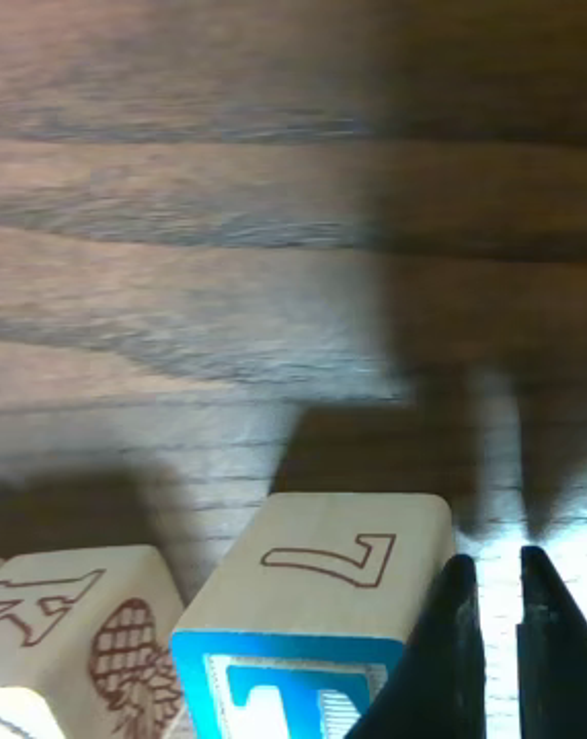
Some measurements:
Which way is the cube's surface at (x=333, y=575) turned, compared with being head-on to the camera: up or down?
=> up
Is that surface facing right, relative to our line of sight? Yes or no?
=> no
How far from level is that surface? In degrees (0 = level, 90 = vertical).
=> 86°
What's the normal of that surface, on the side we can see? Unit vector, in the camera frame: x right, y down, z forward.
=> [-0.17, -0.90, -0.39]
